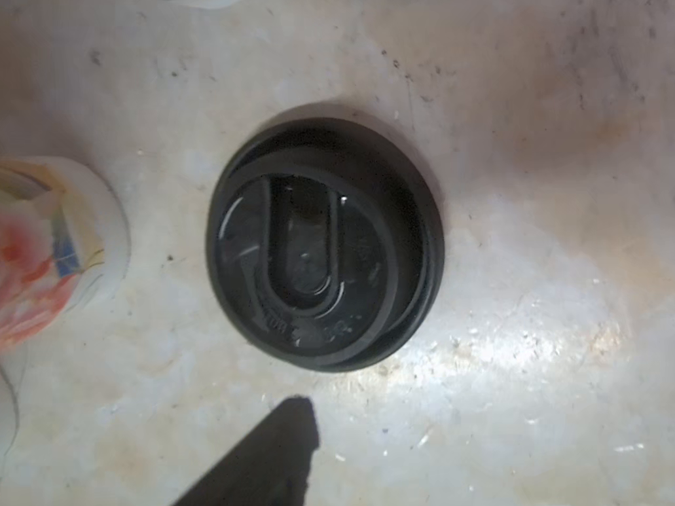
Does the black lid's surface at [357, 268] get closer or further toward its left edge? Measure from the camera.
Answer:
further
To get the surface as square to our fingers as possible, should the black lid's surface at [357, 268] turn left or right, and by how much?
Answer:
turn it right by 5 degrees
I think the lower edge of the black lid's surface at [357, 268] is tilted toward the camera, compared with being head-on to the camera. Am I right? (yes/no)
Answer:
no
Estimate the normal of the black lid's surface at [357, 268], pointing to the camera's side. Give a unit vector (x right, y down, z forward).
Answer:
(-0.42, 0.27, -0.87)
